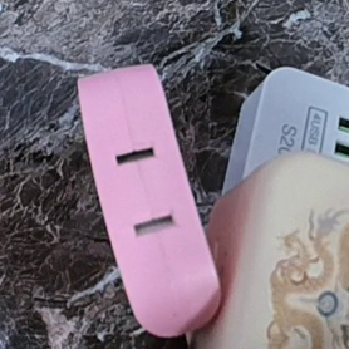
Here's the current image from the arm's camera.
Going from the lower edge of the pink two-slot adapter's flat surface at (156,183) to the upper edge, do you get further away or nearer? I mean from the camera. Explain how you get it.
Normal (right, down, forward): x=0.04, y=-0.25, z=-0.97
Result: Further away
